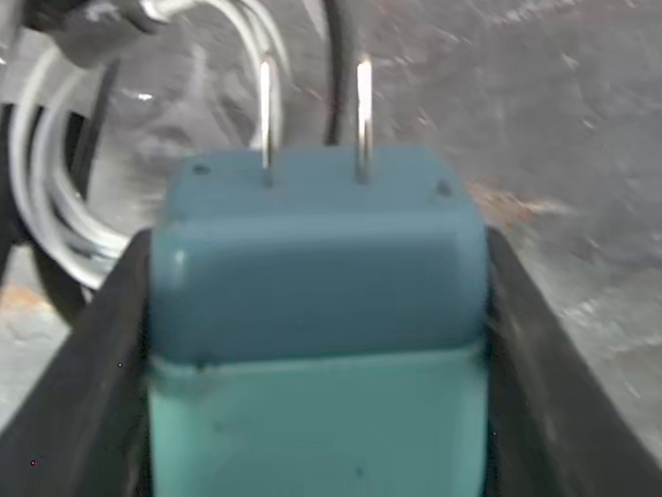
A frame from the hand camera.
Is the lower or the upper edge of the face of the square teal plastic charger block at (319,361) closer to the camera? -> The upper edge
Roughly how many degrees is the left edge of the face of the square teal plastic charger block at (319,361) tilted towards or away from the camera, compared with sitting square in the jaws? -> 5 deg towards the camera
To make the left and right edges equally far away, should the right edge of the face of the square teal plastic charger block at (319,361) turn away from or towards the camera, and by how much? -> Turn it 6 deg towards the camera
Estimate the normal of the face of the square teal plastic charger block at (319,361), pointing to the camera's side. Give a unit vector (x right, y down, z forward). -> (0.11, 0.40, -0.91)
